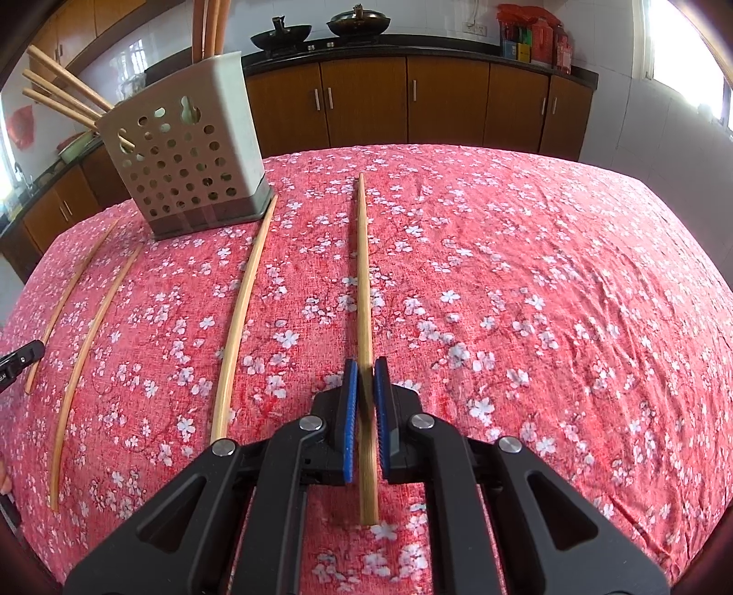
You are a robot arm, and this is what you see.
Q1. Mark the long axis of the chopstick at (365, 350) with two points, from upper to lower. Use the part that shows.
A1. (361, 173) and (369, 525)

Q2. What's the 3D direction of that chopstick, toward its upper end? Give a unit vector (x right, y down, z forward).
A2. x=-0.02, y=-0.76, z=0.65

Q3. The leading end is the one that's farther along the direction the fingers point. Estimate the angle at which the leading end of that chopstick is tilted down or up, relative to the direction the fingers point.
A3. 35° up

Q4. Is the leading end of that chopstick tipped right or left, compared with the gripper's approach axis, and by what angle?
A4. 2° left

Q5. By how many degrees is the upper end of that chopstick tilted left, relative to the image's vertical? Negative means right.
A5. 1

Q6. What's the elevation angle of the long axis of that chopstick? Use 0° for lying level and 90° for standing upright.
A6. 0°

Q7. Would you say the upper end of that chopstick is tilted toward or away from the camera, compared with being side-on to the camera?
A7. away

